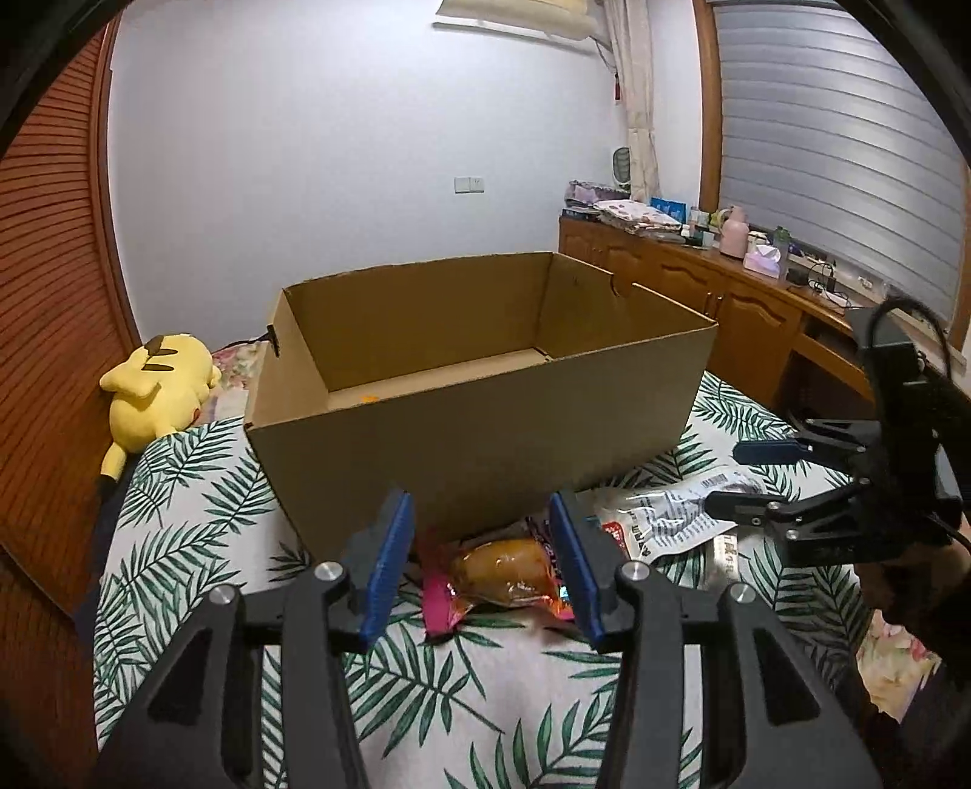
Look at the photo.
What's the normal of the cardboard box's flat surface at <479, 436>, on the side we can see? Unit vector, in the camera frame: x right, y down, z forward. (0.42, 0.54, -0.73)
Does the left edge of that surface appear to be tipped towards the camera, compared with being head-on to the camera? Yes.
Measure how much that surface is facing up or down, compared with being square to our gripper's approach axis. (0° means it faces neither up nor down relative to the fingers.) Down by 22°.
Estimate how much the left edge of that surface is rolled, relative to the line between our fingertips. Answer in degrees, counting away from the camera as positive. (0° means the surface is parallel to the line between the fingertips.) -24
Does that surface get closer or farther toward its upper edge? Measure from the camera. Closer.
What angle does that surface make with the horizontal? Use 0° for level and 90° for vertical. 87°.
